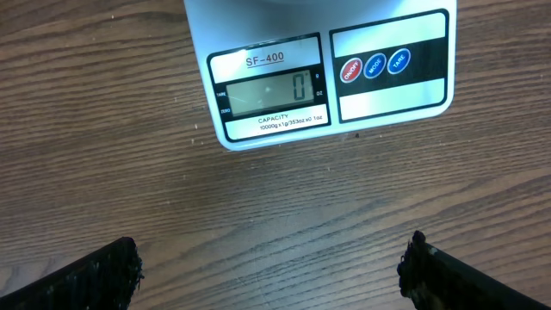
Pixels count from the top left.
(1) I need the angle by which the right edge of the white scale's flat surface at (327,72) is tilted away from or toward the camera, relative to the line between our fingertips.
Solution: 0°.
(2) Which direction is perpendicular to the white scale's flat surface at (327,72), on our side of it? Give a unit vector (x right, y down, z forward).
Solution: [0.00, 0.33, -0.94]
